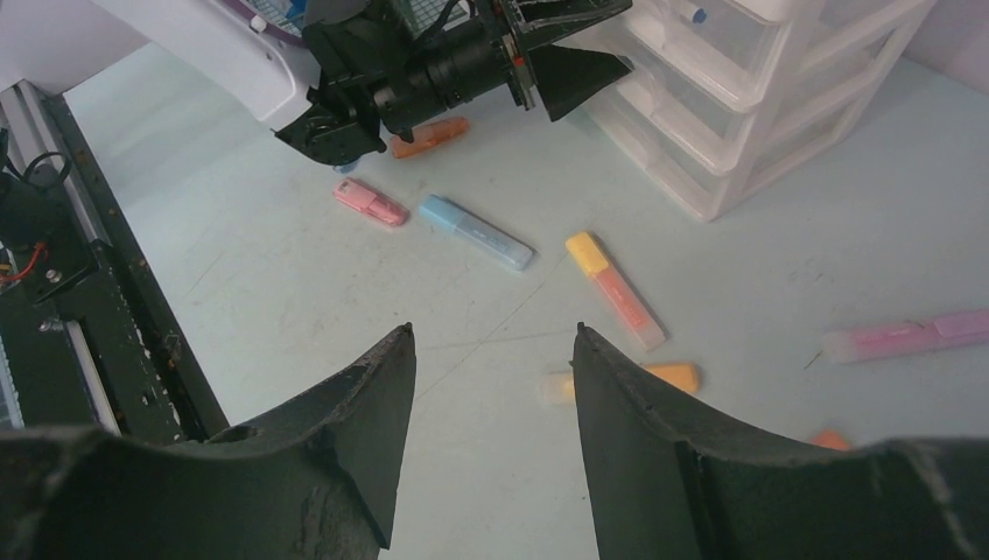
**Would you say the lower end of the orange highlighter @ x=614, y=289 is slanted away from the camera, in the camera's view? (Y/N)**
N

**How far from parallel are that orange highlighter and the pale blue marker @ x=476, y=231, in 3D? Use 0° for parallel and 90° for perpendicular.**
25 degrees

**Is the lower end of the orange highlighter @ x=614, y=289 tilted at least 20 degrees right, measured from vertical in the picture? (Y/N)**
Y

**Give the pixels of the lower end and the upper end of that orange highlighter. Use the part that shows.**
x=658, y=345 and x=572, y=236

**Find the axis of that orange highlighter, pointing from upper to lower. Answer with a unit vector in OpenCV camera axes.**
[0.51, 0.76, -0.41]

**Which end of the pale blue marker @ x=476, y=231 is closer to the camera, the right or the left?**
Right

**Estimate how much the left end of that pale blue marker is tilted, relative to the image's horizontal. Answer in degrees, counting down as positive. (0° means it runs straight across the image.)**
-30

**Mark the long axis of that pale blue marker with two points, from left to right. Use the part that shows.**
x=423, y=200 and x=529, y=261

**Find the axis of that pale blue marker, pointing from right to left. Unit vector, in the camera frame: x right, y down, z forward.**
[-0.82, -0.49, 0.28]

